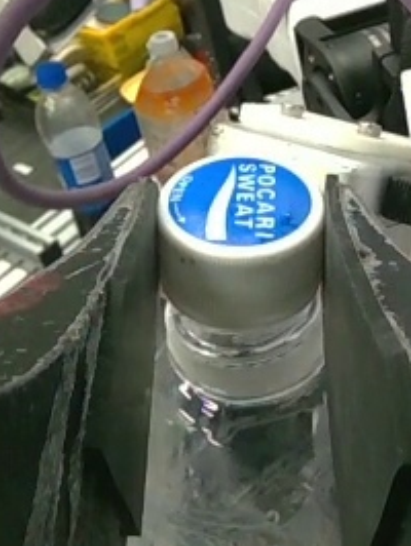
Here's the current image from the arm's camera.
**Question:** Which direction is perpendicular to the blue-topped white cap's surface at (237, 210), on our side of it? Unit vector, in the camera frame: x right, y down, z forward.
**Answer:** (-0.03, -0.63, -0.77)

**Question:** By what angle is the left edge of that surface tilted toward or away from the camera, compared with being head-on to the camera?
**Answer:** 0°

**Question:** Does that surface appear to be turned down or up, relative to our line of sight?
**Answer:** up

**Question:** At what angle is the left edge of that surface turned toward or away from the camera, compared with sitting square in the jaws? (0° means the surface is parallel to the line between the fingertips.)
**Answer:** 0°

